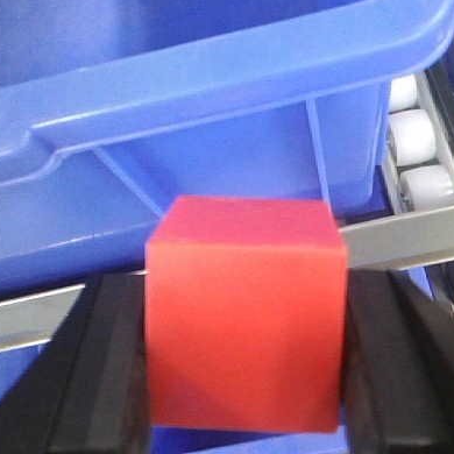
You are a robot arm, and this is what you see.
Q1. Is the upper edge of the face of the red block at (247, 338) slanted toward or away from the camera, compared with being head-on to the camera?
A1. Toward.

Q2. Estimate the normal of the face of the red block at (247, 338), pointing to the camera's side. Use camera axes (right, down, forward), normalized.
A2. (-0.02, 0.28, -0.96)

